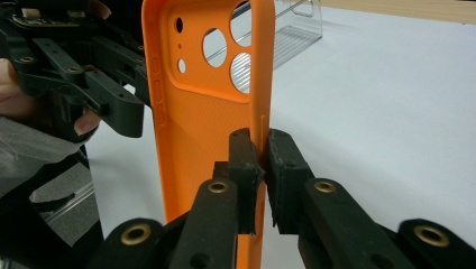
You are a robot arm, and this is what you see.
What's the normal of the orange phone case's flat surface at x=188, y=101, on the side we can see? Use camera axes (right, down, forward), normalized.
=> [-0.48, 0.20, -0.86]
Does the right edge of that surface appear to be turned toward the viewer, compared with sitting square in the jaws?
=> yes
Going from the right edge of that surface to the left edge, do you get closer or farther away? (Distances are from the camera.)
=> farther away
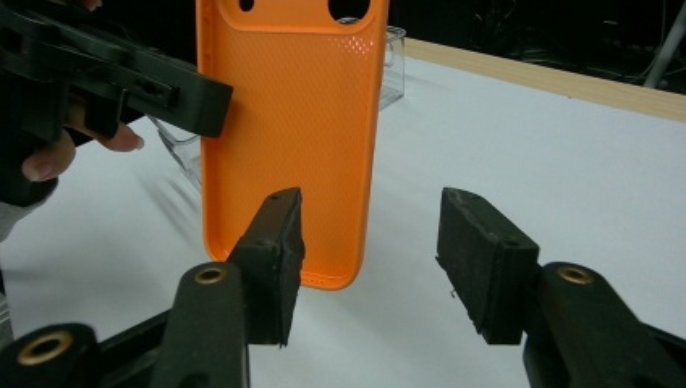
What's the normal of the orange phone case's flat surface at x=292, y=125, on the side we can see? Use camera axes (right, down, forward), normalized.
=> [-0.29, 0.20, -0.94]
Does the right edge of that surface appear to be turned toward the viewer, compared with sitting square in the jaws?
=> yes
